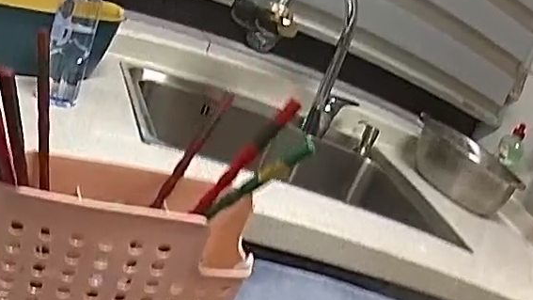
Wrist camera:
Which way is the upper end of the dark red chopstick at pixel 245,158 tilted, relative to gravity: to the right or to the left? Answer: to the right
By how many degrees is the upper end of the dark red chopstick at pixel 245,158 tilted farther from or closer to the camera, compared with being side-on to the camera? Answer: 10 degrees closer to the camera
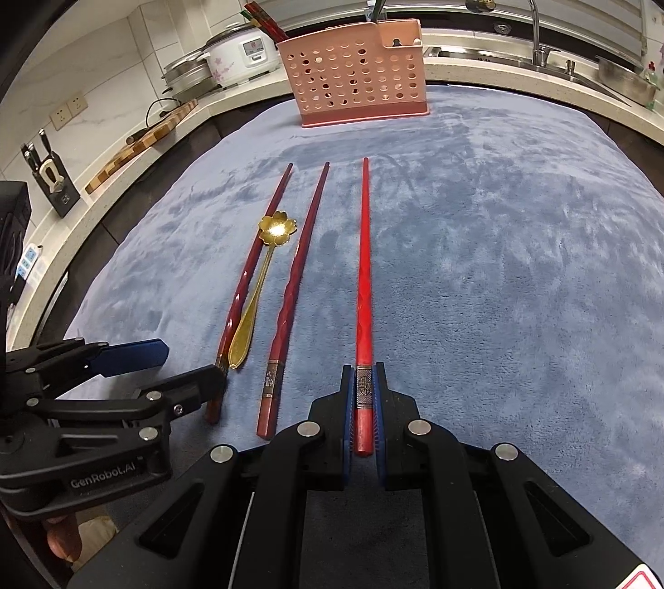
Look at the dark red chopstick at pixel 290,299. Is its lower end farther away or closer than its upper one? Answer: closer
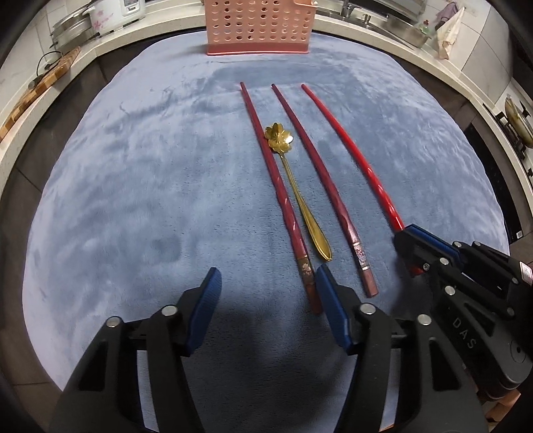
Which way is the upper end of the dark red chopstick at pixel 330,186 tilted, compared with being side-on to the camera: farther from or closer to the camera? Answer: farther from the camera
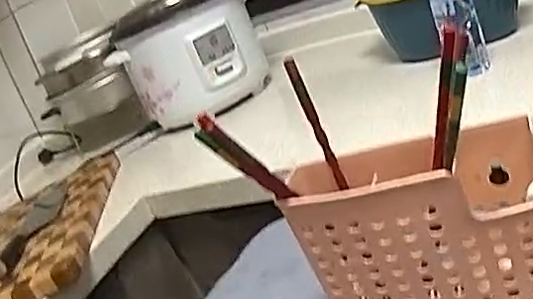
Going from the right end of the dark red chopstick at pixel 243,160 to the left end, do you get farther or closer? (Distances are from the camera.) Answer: closer
